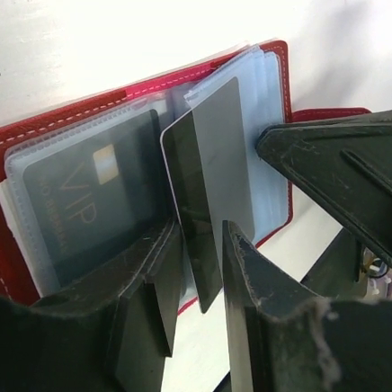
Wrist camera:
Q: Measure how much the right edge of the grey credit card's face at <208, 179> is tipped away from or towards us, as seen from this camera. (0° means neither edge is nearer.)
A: away from us by 56°
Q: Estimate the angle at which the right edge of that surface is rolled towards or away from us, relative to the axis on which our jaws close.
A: away from us by 57°
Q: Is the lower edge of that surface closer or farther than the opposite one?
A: farther
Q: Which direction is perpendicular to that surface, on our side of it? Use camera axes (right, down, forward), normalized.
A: [0.81, 0.16, -0.57]
